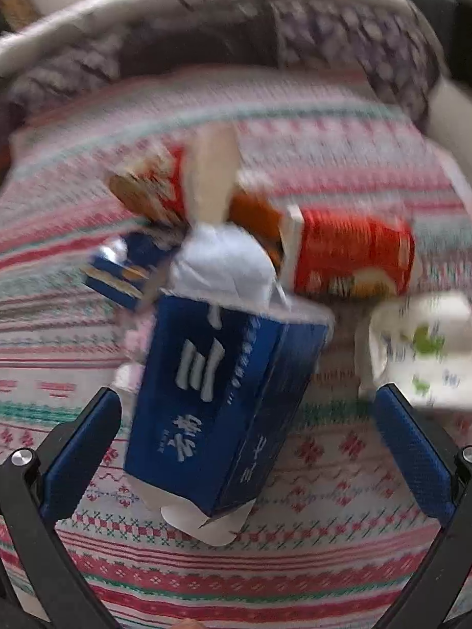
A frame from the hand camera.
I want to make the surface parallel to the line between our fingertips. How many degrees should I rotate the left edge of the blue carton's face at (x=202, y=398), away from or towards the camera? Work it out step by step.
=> Normal (right, down, forward): x=-0.30, y=-0.02, z=-0.95
Line between the fingertips: x=1.00, y=0.01, z=-0.02
Result: Turn it 16 degrees towards the camera.
